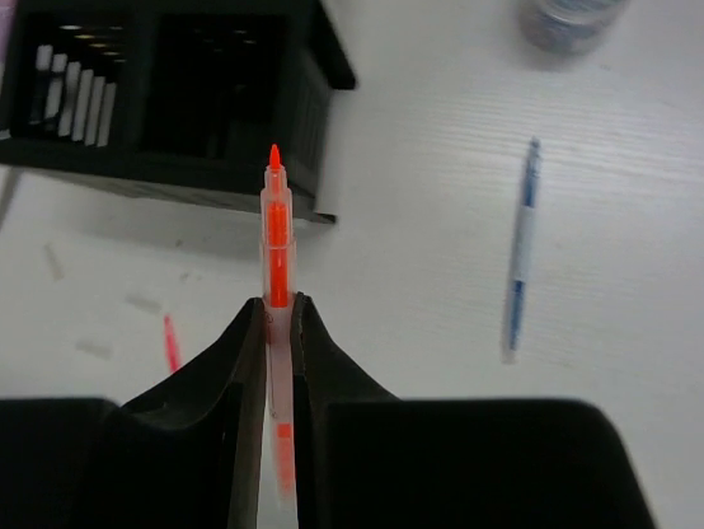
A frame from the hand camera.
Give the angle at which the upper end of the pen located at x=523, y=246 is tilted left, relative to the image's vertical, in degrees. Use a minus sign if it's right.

-7

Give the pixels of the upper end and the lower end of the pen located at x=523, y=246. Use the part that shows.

x=535, y=139 and x=510, y=351

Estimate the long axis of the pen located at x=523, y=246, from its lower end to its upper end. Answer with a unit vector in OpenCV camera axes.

(0.13, -0.99, 0.01)

